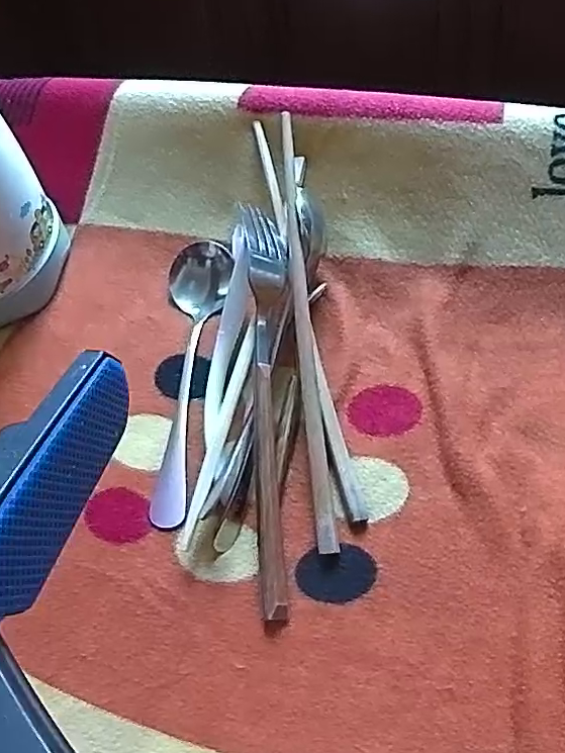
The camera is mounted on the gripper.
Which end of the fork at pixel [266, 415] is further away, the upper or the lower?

The upper end.

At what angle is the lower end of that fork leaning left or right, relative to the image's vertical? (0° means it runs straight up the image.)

1 degree right.

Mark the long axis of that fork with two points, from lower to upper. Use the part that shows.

[273, 622] and [267, 205]

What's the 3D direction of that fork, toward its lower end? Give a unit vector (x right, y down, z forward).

(0.01, 0.95, -0.32)

